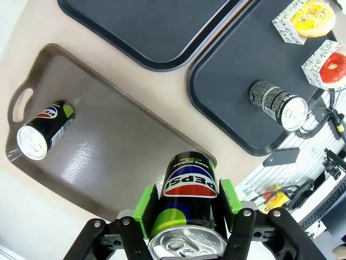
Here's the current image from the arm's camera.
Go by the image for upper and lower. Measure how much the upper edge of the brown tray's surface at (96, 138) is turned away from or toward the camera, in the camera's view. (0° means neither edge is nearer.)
toward the camera by 29°
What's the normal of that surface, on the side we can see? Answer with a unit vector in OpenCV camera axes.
[0.11, 0.44, -0.89]
